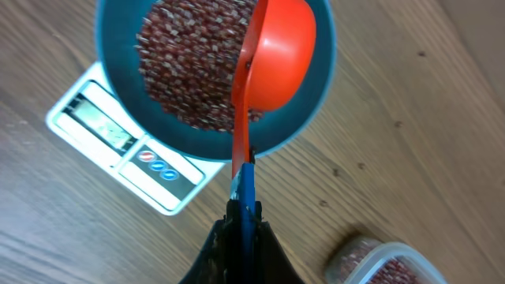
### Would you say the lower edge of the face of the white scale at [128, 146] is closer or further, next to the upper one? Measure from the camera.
Further.

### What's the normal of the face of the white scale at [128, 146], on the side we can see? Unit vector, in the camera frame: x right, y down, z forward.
(0.16, 0.19, -0.97)

